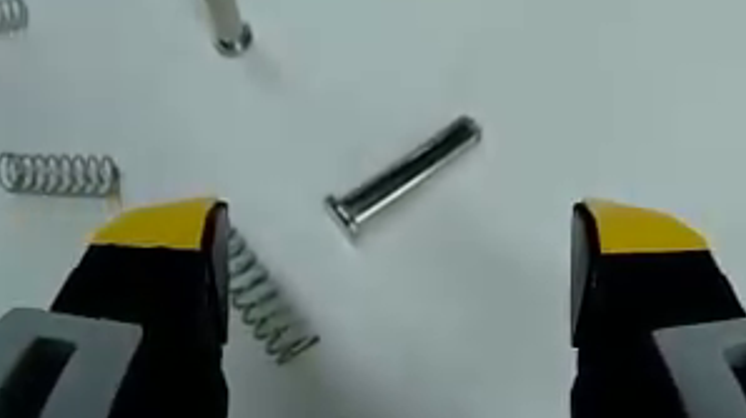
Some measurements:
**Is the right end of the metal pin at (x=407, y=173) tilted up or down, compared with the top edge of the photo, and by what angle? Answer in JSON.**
{"direction": "up", "degrees": 35}

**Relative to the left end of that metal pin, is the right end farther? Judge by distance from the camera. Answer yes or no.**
yes

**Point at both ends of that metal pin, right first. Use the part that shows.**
(x=477, y=123) and (x=336, y=221)

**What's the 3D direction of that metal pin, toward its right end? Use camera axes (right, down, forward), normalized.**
[0.81, -0.57, 0.13]

